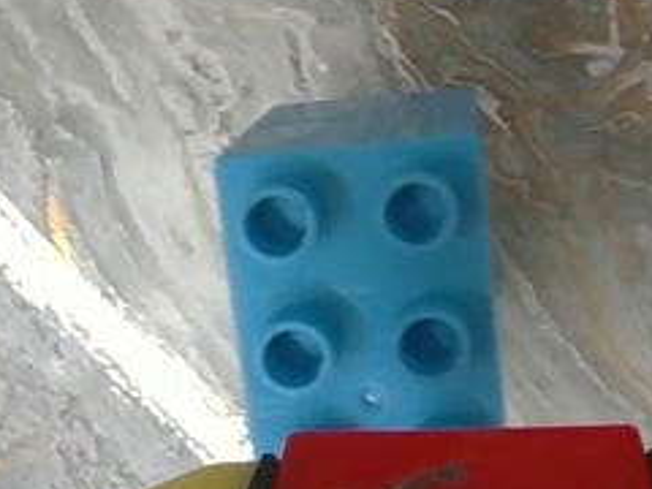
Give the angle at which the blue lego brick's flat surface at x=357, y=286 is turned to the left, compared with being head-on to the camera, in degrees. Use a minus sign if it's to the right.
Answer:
6
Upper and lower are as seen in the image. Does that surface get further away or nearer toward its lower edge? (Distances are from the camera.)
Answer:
Further away
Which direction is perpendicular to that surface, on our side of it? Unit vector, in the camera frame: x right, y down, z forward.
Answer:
x=-0.13, y=0.28, z=-0.95
